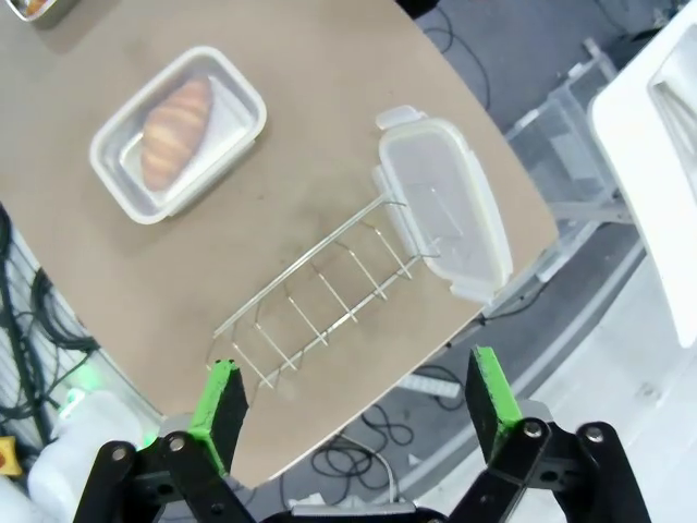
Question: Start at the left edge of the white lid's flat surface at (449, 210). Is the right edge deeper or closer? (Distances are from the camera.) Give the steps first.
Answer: Normal (right, down, forward): (-0.82, 0.52, -0.26)
Result: Closer

